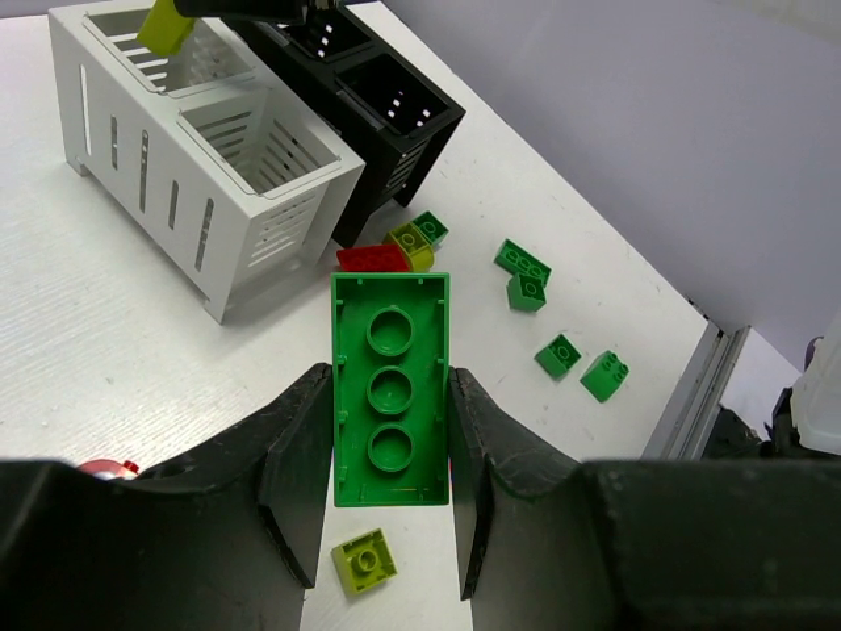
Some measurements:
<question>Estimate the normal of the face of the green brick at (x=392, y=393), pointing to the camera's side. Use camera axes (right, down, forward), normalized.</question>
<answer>x=0.08, y=-0.02, z=-1.00</answer>
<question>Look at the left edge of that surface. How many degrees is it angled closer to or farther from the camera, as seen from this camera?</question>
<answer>closer to the camera by 1 deg</answer>
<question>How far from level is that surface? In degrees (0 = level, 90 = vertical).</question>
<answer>37 deg</answer>
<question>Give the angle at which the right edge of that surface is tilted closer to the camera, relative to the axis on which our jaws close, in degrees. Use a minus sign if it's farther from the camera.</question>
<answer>-4</answer>
